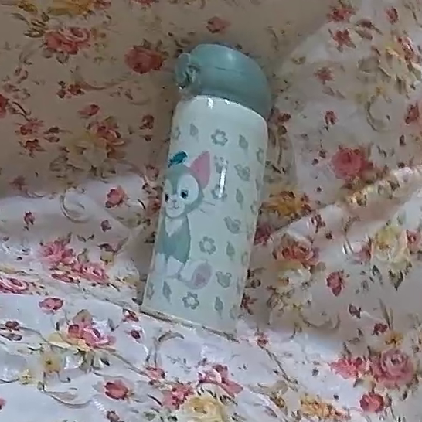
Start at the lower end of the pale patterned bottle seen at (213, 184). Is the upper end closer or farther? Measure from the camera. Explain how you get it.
Ends: upper (228, 47); lower (187, 323)
Axis, lower to upper (right, down, forward): [0.22, -0.97, 0.14]
Result: farther
